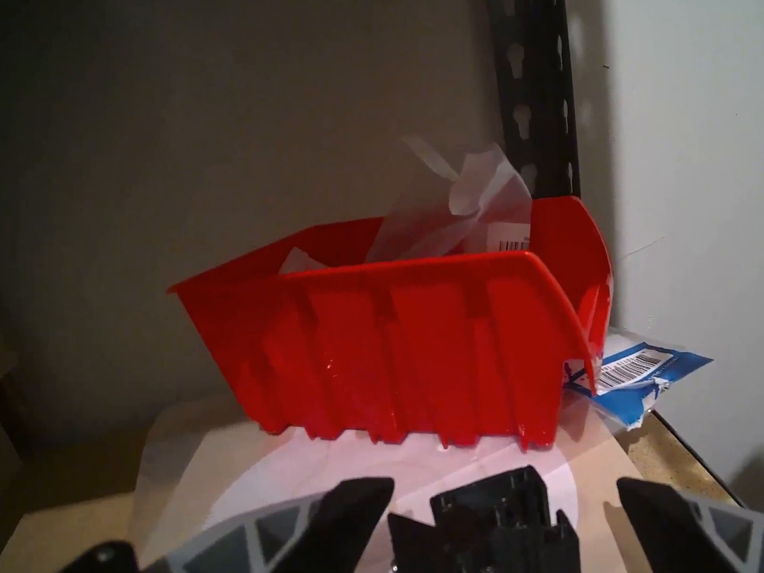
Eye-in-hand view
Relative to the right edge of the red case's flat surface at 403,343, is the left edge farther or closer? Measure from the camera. farther
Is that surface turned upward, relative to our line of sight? no
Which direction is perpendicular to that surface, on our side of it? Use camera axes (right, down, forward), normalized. (-0.41, 0.47, -0.78)
